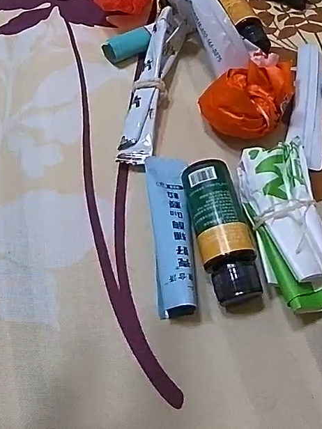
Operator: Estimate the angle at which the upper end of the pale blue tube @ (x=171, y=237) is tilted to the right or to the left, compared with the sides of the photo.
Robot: 6 degrees to the left
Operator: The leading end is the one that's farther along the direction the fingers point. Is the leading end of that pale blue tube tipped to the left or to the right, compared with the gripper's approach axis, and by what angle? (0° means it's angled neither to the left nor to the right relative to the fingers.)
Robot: 3 degrees to the left
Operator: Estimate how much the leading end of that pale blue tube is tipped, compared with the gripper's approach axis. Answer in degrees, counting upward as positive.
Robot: 11
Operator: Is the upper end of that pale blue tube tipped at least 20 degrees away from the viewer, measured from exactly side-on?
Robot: yes
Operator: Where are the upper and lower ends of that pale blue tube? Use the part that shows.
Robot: (x=162, y=155) and (x=179, y=317)
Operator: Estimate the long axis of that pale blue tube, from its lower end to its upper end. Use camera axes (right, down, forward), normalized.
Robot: [-0.07, -0.83, 0.55]
